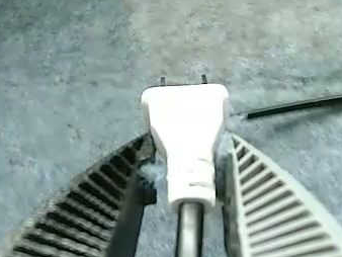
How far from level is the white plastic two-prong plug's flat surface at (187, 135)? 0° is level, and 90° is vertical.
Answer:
28 degrees
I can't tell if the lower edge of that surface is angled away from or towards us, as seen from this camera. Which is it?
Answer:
towards
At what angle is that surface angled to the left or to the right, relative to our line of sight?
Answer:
left by 6 degrees
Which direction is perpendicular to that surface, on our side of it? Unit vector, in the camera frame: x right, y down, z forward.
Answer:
x=-0.12, y=-0.56, z=-0.82
